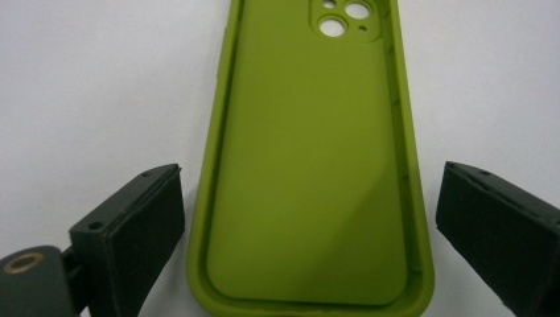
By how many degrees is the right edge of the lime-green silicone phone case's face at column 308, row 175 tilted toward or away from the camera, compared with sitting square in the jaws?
away from the camera by 2 degrees
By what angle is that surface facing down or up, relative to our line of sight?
up by 19 degrees
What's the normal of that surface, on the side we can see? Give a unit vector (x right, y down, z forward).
[0.03, -0.37, -0.93]
